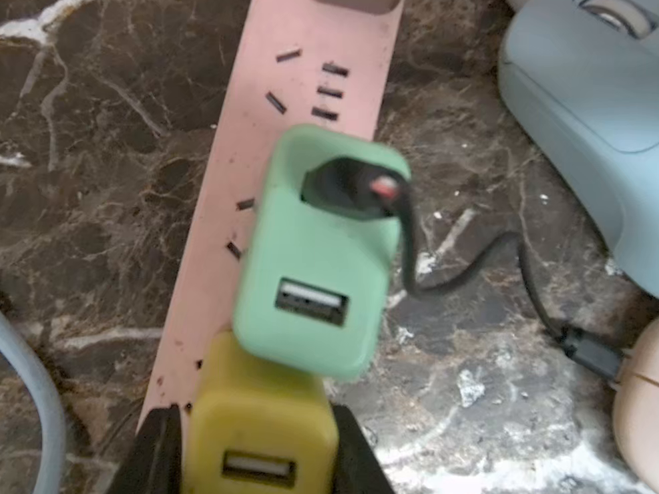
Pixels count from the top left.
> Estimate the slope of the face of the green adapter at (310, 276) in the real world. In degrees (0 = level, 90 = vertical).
4°.
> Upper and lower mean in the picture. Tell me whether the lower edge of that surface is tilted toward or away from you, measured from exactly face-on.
Away.
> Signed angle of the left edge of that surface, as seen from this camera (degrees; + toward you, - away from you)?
5
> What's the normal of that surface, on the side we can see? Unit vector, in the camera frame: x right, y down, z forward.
(0.13, 0.10, -0.99)
